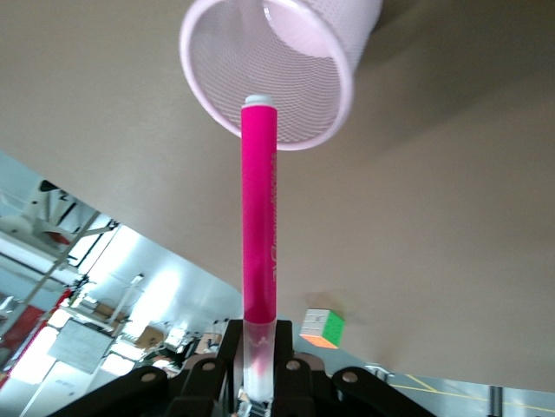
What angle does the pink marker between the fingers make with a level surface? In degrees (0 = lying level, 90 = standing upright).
47°

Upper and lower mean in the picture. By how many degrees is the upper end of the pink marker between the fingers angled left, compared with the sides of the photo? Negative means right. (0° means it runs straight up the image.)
0

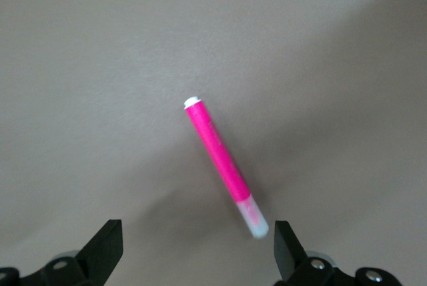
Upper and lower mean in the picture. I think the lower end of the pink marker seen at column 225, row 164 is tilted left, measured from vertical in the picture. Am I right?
No

